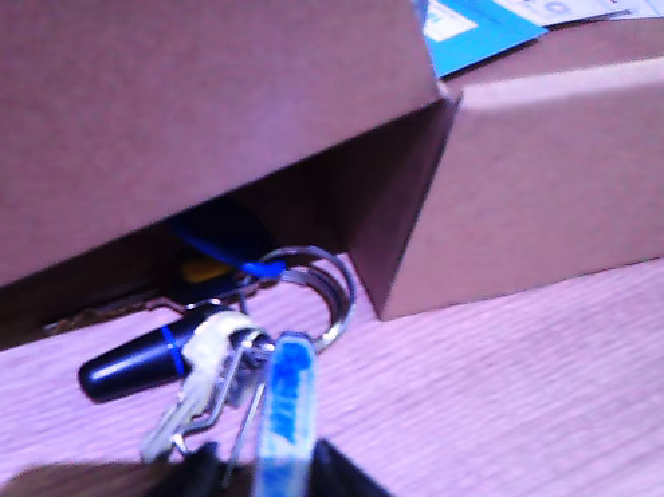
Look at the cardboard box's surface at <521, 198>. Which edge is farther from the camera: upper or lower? Lower
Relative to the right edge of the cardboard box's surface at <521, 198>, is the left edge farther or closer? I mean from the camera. Closer
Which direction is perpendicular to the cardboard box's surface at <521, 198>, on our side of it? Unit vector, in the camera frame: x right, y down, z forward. [0.34, 0.75, -0.58]
